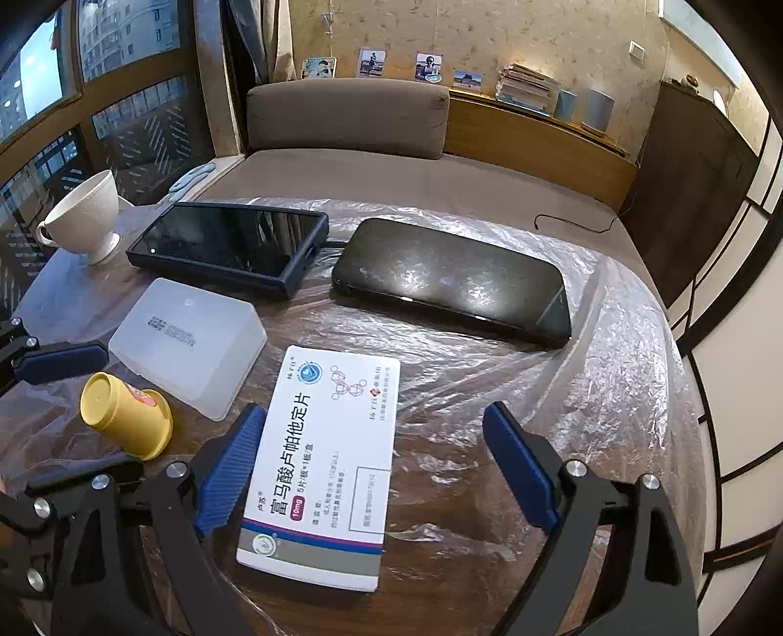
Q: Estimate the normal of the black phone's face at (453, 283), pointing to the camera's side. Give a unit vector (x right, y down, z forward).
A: (0.08, -0.61, -0.79)
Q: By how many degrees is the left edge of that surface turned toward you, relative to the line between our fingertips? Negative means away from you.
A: 2
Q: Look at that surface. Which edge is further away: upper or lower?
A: Upper
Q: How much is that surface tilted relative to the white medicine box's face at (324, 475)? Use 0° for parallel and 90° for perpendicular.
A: 4°
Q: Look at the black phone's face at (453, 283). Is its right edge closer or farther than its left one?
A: Farther
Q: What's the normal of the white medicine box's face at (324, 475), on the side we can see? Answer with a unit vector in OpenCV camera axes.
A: (0.10, -0.66, -0.74)
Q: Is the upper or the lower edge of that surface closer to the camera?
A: Lower
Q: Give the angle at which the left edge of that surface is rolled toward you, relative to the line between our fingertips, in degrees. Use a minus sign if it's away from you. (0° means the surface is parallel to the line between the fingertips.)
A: 3
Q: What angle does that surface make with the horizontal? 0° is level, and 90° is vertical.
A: 4°
